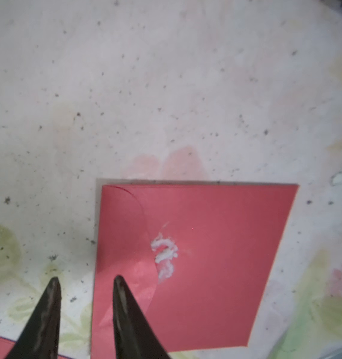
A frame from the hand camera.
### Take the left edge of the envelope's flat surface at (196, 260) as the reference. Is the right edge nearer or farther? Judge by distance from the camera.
Farther

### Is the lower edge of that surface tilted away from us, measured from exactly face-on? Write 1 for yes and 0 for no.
1

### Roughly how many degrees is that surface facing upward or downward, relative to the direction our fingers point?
Upward by 11 degrees

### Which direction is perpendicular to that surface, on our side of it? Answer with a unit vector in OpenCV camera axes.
[0.44, 0.29, -0.85]

